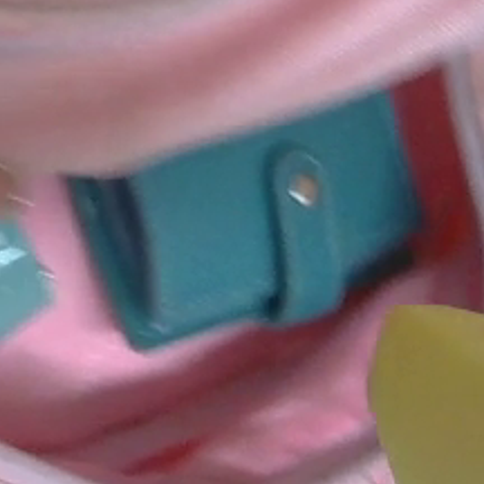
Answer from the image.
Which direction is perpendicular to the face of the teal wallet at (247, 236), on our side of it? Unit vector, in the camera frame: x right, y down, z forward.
x=0.60, y=0.00, z=-0.80
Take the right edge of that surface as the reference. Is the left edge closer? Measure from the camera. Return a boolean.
true
